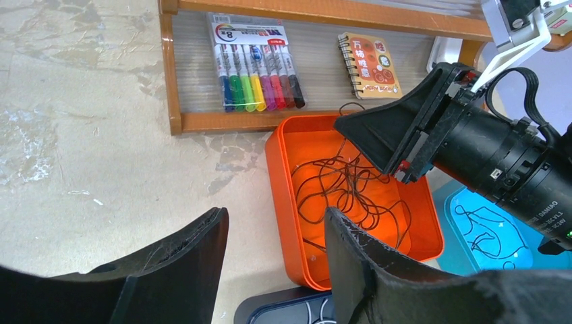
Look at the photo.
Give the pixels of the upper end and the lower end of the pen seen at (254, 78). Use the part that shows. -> (245, 44) and (262, 110)
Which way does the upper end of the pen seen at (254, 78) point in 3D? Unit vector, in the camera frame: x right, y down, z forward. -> x=-0.25, y=-0.93, z=0.28
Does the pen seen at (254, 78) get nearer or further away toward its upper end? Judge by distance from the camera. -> further away
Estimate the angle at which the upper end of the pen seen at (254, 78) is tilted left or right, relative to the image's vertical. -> 15 deg left
